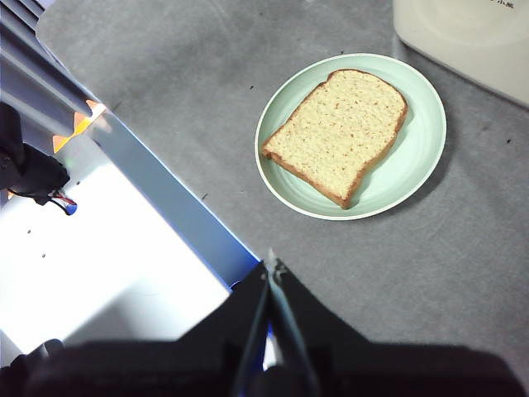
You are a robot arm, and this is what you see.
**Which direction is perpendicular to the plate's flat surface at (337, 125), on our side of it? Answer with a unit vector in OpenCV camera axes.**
x=-0.30, y=-0.37, z=-0.88

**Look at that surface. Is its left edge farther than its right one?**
Yes.

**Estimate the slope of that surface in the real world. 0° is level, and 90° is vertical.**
1°.

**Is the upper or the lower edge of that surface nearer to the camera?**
Lower.

